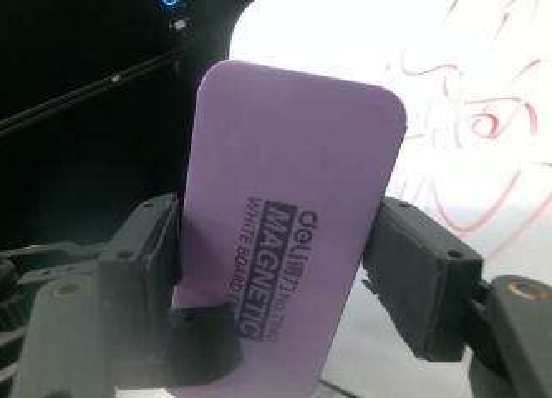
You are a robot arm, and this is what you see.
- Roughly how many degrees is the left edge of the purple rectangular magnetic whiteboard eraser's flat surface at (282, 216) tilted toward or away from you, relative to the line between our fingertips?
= away from me by 6°
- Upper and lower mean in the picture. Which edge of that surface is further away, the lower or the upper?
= the lower edge
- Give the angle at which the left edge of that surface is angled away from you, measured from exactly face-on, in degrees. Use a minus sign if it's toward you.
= -1
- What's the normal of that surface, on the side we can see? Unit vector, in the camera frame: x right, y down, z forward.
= (0.00, 0.23, -0.97)
